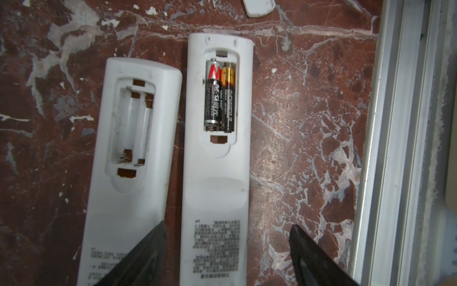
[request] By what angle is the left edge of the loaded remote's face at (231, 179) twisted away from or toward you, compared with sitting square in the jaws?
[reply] toward me by 6°
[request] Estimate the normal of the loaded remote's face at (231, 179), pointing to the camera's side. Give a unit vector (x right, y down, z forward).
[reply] (0.12, 0.00, -0.99)
